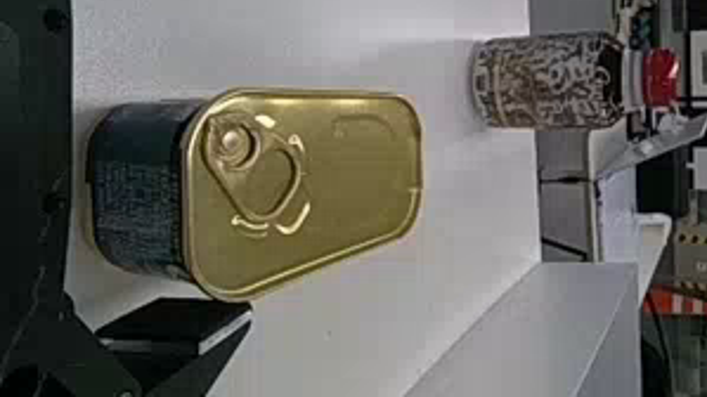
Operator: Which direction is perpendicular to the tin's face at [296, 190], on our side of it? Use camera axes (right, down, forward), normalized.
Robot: x=0.75, y=0.08, z=-0.65
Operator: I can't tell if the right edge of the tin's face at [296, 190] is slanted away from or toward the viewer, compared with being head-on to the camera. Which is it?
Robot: away from the viewer
